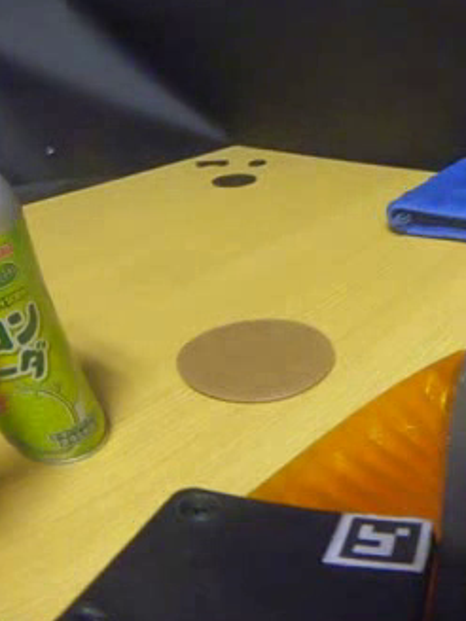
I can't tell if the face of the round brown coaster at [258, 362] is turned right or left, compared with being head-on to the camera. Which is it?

left

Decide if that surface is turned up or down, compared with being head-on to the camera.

up

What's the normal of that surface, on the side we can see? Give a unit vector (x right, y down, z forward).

x=-0.14, y=-0.85, z=-0.51

